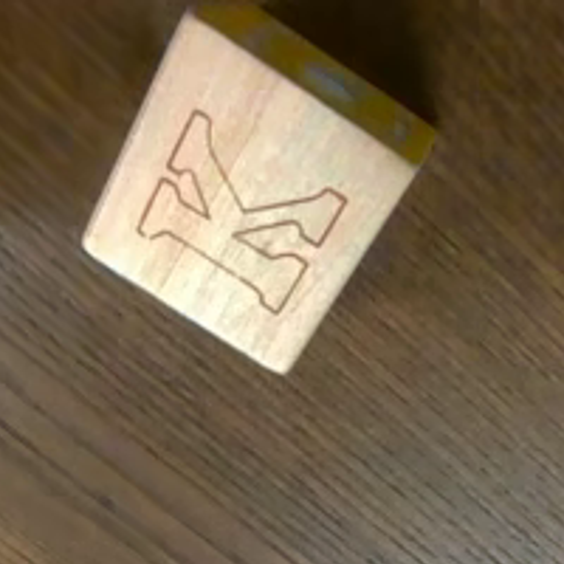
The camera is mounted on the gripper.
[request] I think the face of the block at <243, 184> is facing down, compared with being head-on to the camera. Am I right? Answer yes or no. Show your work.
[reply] Normal (right, down, forward): (-0.21, 0.24, -0.95)
Result: Yes
